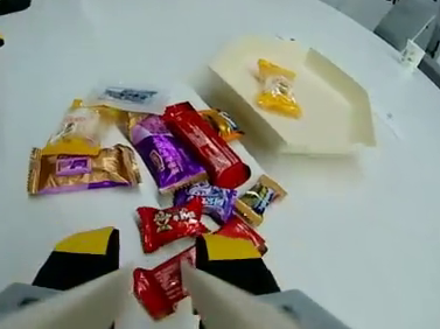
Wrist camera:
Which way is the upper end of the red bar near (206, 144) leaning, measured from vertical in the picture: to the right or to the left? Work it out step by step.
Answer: Ends: upper (171, 103); lower (240, 186)
Result: Left.
